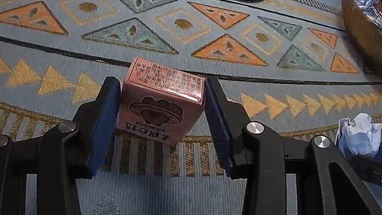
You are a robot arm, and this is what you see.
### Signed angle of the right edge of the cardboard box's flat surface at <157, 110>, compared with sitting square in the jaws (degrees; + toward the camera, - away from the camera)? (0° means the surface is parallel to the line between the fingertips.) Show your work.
Normal (right, down, forward): (-0.12, 0.82, -0.56)
Line between the fingertips: (0.99, -0.02, 0.15)
Result: 12

